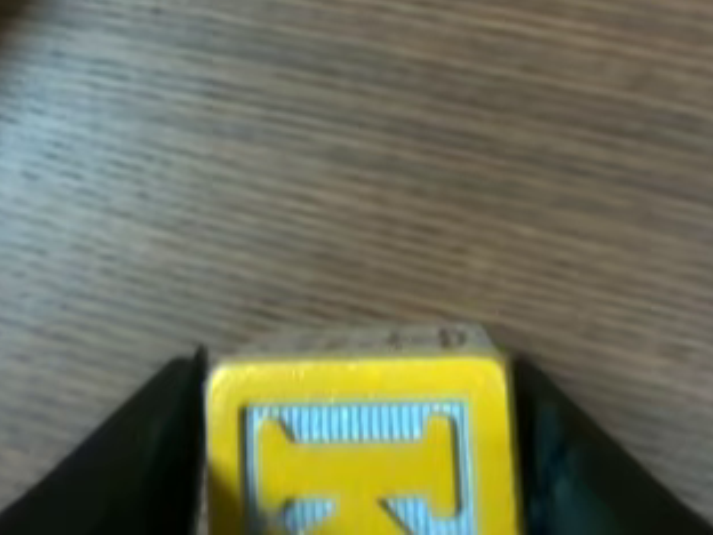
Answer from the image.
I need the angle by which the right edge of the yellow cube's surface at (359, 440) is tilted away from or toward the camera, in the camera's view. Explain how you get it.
Normal (right, down, forward): (-0.03, 0.12, -0.99)
Result: toward the camera by 2°
